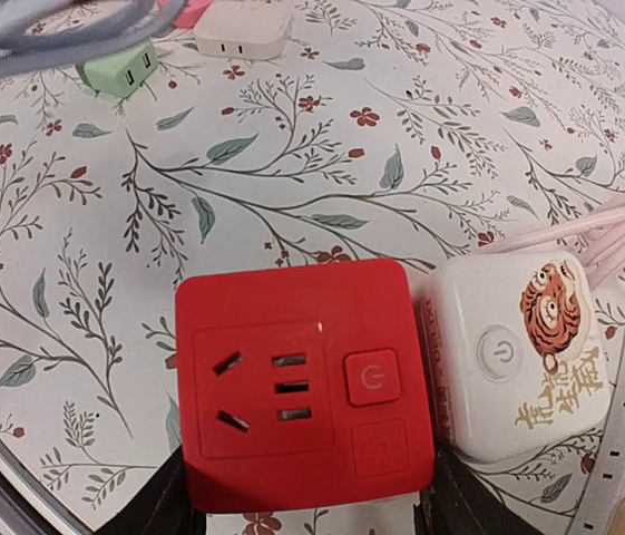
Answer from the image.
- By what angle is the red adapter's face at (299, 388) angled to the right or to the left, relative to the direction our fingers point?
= right by 2 degrees
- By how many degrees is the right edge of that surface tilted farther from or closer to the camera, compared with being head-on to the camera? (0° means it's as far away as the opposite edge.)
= 0 degrees
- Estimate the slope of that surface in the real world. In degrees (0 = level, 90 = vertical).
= 1 degree
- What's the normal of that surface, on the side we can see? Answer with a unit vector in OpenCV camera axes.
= x=0.03, y=-0.33, z=-0.94
